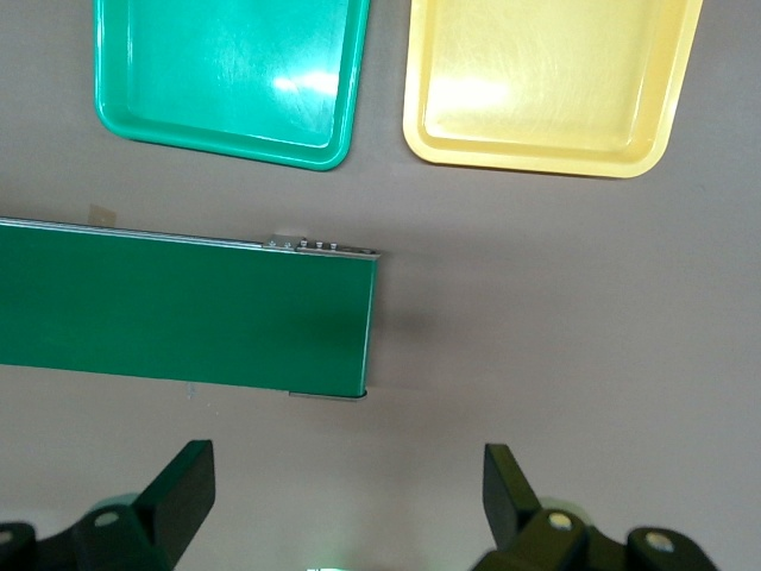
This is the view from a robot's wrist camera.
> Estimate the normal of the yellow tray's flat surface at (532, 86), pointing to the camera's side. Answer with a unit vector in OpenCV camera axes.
(-0.01, 0.29, -0.96)
